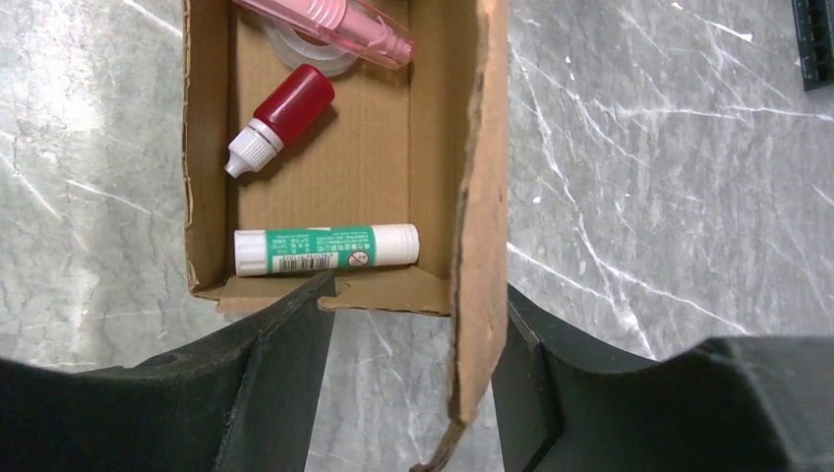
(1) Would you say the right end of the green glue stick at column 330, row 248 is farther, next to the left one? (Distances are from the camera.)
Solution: Yes
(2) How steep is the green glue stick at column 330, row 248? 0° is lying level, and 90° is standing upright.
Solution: 4 degrees
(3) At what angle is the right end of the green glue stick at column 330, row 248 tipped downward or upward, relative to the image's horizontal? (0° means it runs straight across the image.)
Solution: 4 degrees upward
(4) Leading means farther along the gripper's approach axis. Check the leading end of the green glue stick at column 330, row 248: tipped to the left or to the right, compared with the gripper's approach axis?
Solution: To the right
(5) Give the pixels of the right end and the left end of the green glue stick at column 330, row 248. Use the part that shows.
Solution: column 418, row 242 and column 235, row 255
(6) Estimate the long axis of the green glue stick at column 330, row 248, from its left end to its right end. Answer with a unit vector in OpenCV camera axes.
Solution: [0.90, -0.06, 0.43]
